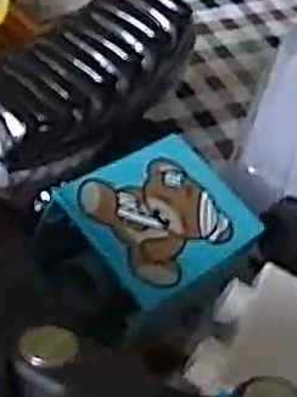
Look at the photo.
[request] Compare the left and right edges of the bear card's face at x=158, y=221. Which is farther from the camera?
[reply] the right edge
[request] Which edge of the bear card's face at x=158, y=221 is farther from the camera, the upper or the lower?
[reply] the upper edge
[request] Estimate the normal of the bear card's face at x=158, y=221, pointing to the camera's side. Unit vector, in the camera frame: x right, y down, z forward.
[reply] [0.37, -0.62, -0.69]
